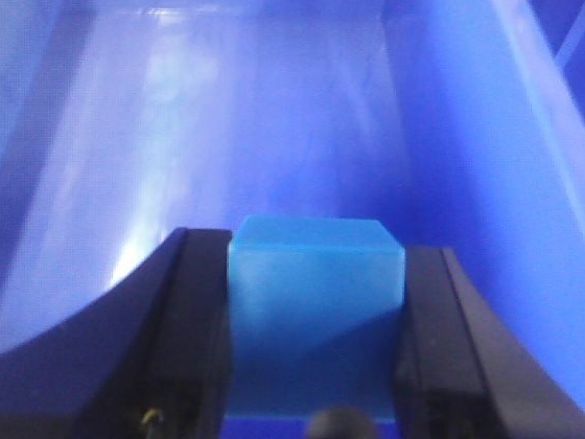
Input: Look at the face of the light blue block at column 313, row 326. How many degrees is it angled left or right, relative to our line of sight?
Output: 0 deg
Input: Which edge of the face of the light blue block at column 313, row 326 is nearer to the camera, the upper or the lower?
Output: The upper edge
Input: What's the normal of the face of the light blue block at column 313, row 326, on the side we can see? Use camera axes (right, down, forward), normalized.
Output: [-0.03, 0.33, -0.94]
